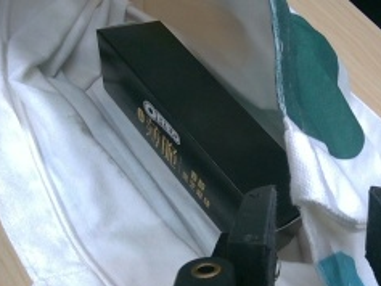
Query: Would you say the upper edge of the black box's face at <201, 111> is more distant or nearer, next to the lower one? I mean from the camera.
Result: more distant
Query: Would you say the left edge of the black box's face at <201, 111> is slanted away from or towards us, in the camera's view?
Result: towards
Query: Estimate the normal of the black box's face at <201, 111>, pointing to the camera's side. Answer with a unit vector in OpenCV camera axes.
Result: (0.10, -0.65, -0.76)
